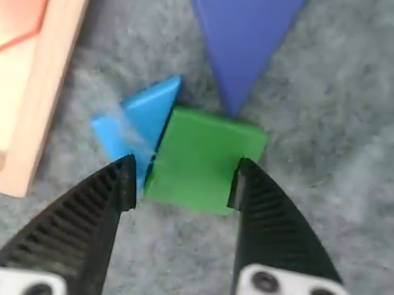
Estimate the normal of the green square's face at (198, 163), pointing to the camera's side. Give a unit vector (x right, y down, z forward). [0.10, 0.51, -0.85]
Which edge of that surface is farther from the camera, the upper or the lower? Lower
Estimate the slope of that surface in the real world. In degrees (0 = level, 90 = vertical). 2°
